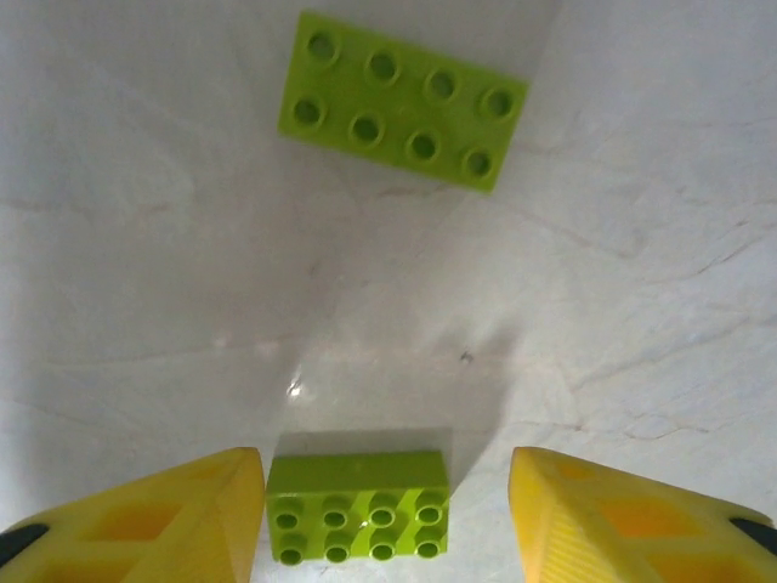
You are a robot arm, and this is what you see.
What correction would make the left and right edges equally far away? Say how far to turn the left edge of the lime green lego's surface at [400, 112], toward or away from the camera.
Turn it 7 degrees away from the camera
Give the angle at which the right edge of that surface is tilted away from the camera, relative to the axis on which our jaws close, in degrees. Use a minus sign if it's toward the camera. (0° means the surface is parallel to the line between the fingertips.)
4
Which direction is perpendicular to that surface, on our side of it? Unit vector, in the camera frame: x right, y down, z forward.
x=0.09, y=0.28, z=-0.95
